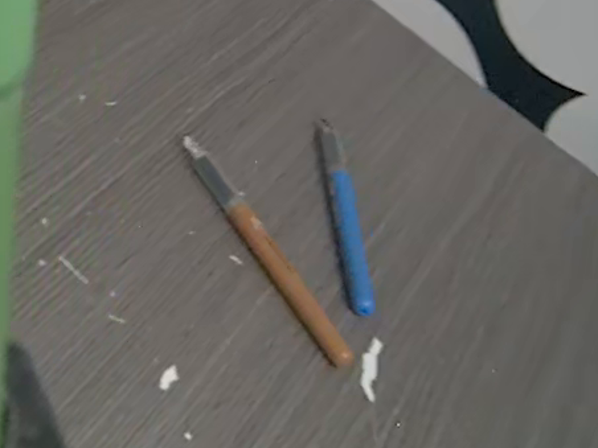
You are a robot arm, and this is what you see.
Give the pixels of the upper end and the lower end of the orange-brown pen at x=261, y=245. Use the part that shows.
x=183, y=138 and x=349, y=366

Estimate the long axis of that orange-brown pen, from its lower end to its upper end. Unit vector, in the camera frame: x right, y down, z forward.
(-0.59, -0.77, 0.24)

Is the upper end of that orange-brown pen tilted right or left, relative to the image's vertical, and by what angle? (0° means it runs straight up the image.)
36 deg left.

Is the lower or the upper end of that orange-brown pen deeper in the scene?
The upper end.

